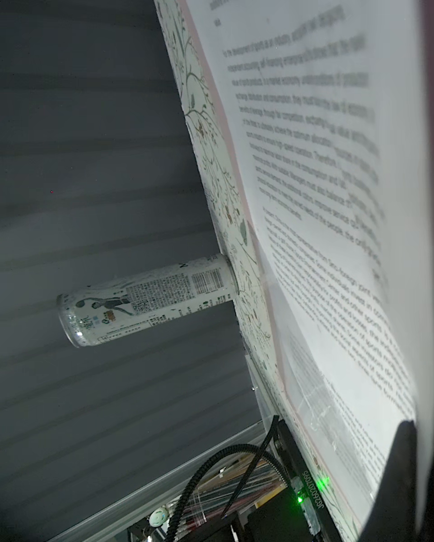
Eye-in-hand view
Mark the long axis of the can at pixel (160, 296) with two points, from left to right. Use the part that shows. (62, 327) and (233, 273)
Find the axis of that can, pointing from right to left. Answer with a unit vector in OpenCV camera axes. (-0.95, 0.31, -0.09)
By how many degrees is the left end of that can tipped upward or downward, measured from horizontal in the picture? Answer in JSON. {"direction": "down", "degrees": 17}
